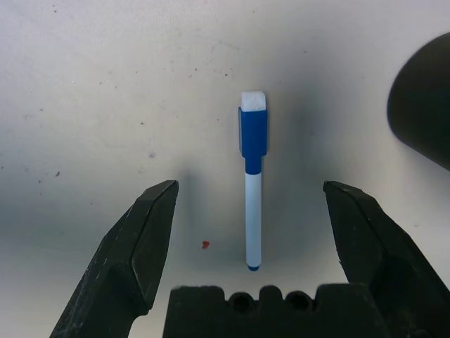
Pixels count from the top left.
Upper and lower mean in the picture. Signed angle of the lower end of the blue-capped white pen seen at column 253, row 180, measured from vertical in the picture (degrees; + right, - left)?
1
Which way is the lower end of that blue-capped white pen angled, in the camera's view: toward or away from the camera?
Away.
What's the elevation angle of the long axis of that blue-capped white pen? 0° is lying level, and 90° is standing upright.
2°.
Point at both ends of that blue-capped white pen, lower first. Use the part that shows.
column 253, row 270 and column 252, row 91
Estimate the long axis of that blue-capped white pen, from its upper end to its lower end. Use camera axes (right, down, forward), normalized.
x=0.06, y=0.87, z=0.49
